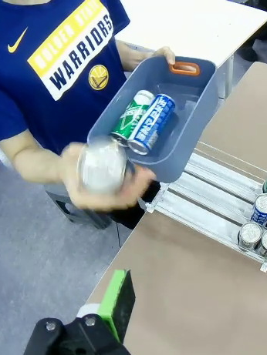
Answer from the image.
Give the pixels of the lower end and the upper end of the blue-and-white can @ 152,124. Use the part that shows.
135,152 and 169,96
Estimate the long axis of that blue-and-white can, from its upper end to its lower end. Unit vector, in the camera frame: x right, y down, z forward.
x=-0.47, y=0.86, z=-0.21
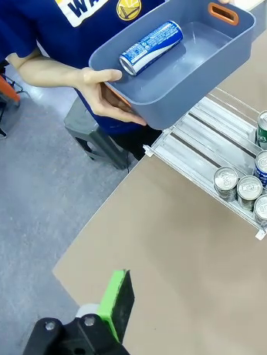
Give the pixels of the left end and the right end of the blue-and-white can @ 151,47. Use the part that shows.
124,69 and 179,26
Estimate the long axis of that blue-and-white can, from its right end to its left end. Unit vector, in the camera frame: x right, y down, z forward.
x=-0.69, y=0.72, z=0.04
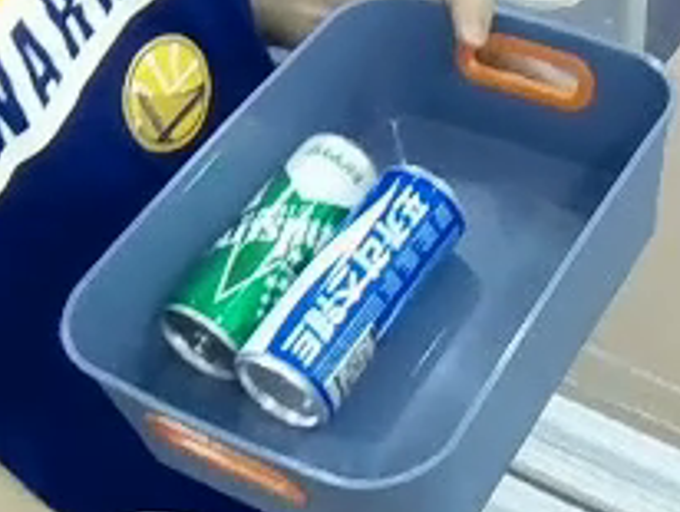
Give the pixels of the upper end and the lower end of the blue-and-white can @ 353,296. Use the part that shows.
440,183 and 267,411
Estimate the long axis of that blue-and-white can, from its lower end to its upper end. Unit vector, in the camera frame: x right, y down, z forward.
x=0.54, y=-0.70, z=0.47
